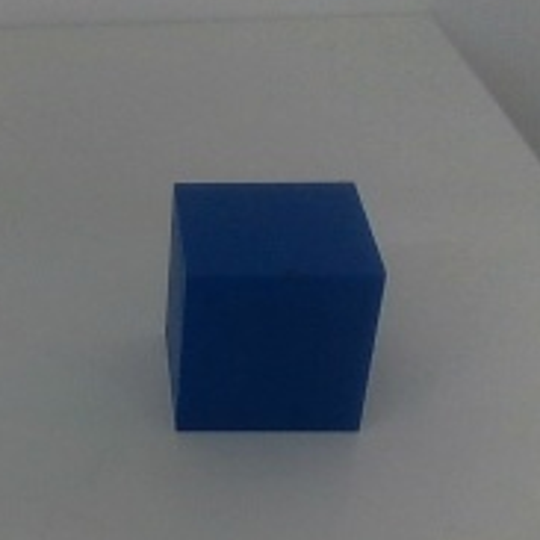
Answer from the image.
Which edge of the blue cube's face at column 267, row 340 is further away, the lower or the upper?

The lower edge.

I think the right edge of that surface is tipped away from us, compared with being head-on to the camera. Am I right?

Yes.

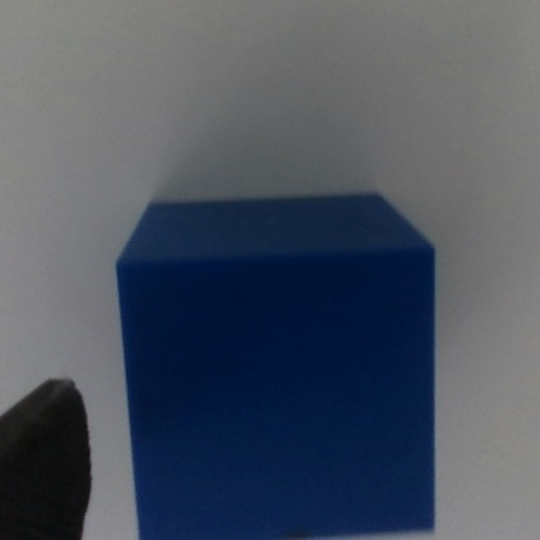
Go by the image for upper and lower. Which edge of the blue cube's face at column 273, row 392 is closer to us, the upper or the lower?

The upper edge.

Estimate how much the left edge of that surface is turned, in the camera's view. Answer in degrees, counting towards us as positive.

1

